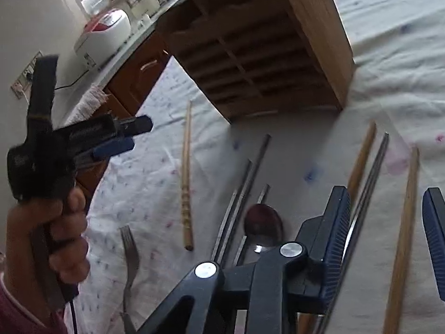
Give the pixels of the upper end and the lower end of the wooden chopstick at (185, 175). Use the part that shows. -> (190, 99) and (189, 250)
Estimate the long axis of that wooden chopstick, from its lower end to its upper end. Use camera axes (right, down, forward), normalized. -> [-0.07, -0.68, 0.73]
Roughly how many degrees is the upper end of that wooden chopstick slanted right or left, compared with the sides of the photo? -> 0 deg.
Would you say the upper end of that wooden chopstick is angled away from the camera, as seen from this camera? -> Yes.
